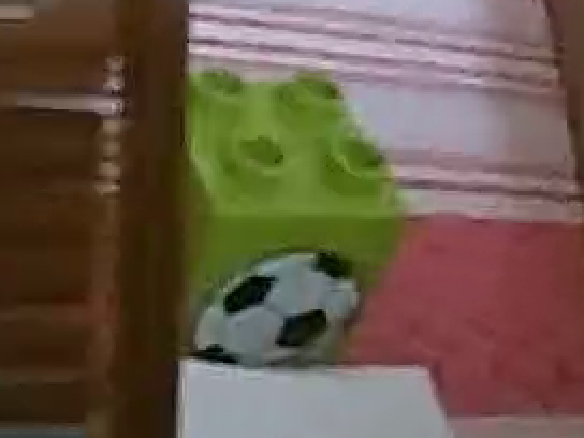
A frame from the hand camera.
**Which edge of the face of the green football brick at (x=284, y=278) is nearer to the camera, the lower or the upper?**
the upper edge

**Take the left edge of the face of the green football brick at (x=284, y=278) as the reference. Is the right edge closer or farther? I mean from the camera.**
farther

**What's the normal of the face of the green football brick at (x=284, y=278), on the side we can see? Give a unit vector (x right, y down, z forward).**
[0.38, 0.62, -0.69]

